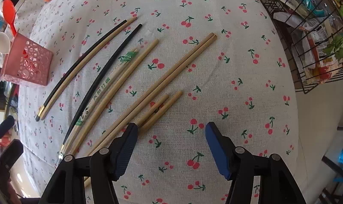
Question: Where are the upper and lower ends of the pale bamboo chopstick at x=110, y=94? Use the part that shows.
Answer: x=158, y=39 and x=71, y=154

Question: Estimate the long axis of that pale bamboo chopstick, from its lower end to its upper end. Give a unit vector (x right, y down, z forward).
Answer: (0.65, -0.76, 0.00)

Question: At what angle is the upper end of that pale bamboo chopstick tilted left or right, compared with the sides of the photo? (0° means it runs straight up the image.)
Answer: right by 37 degrees

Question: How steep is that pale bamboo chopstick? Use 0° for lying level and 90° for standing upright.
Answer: 1 degree

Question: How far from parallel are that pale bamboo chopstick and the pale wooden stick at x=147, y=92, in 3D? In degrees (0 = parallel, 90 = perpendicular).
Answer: 6 degrees

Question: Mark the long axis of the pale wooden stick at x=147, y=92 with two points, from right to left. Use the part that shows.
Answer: x=213, y=33 and x=86, y=155

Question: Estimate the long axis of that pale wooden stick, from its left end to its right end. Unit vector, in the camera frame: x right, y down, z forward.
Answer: (0.72, -0.69, 0.00)

